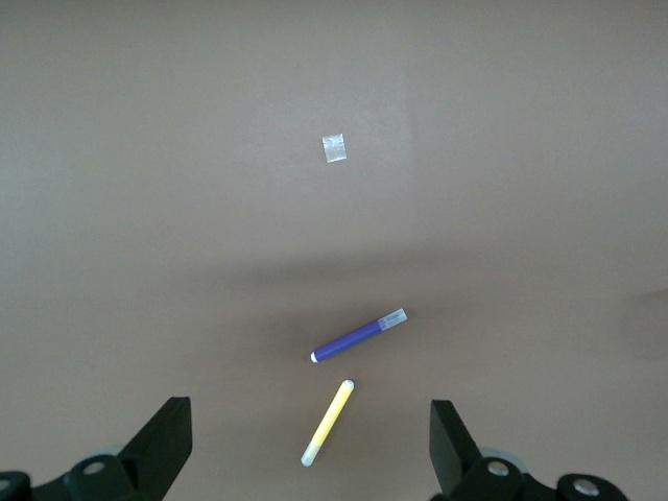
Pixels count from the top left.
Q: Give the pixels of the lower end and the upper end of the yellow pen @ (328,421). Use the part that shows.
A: (304,465) and (350,380)
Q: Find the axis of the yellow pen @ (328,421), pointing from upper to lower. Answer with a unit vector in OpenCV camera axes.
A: (-0.44, 0.88, 0.18)
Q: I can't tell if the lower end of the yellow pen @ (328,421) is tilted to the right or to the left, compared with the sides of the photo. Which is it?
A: Left
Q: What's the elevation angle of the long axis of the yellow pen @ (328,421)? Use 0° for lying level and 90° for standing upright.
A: 2°
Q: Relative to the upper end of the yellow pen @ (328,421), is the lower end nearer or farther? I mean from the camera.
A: Farther
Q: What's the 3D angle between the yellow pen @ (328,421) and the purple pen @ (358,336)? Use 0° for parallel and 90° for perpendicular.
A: 38°
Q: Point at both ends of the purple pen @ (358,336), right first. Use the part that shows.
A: (405,313) and (311,358)
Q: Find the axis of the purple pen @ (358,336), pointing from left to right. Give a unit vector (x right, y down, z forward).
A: (0.90, -0.44, -0.04)
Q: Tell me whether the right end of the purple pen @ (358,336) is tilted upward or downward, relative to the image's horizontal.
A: Up
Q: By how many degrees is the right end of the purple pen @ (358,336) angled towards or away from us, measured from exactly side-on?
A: 5° towards
